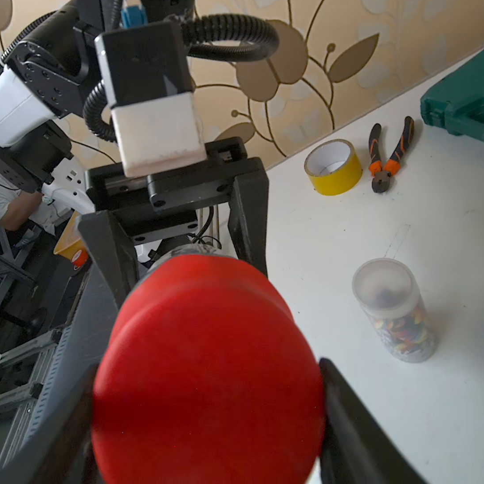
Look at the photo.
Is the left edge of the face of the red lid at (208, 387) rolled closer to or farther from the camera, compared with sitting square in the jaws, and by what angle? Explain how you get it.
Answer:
Normal (right, down, forward): [0.17, 0.09, -0.98]
Line between the fingertips: [0.99, 0.00, 0.14]
Result: 2 degrees closer
